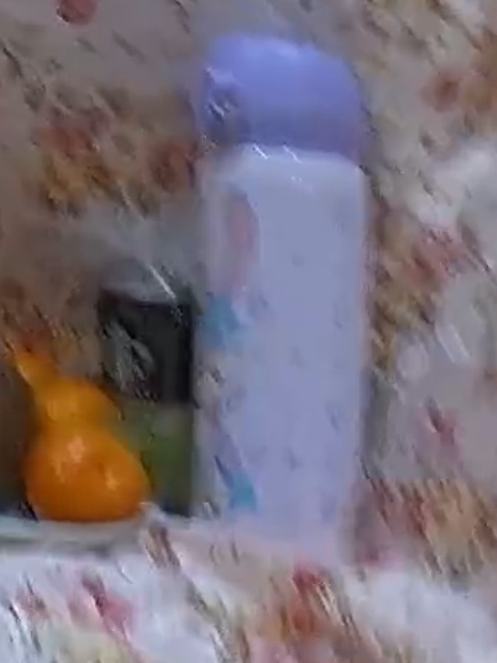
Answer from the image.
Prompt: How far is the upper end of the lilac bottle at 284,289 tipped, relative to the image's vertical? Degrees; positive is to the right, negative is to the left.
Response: -1

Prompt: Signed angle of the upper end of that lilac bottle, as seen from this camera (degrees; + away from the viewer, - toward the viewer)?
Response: -1

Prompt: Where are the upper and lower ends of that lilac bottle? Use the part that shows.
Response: 269,35 and 280,546

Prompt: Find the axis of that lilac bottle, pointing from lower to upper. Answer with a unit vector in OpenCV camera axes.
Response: x=0.02, y=-1.00, z=-0.05

